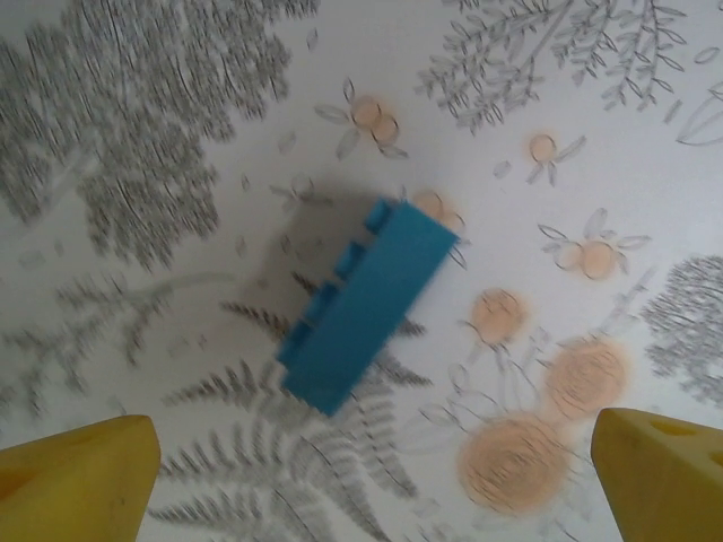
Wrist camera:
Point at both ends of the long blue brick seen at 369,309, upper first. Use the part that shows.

431,219 and 305,402

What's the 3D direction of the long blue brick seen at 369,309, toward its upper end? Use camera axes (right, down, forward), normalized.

[0.55, -0.82, -0.15]

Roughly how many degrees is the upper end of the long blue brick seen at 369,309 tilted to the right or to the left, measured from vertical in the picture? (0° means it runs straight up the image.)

35° to the right

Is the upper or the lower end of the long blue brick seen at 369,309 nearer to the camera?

The upper end

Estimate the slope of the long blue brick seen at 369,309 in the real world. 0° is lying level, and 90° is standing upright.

0°

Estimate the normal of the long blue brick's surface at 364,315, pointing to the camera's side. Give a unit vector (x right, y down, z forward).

[-0.05, 0.15, -0.99]

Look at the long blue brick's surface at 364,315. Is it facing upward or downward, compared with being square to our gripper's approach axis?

Upward

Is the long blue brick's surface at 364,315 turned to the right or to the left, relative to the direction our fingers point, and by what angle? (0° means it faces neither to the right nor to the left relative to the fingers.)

2° to the left

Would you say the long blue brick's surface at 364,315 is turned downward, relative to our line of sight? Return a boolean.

True

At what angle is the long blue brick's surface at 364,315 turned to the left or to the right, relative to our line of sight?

3° to the left

